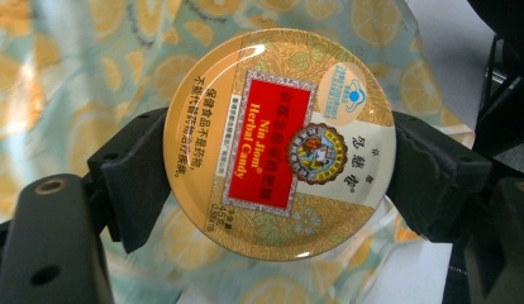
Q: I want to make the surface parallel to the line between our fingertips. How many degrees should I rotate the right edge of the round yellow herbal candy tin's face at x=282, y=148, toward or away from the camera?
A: 0 deg
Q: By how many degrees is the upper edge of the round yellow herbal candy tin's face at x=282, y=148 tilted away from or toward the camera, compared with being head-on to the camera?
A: 0 deg
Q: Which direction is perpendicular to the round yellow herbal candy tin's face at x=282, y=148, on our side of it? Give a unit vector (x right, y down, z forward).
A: (0.03, 0.01, -1.00)
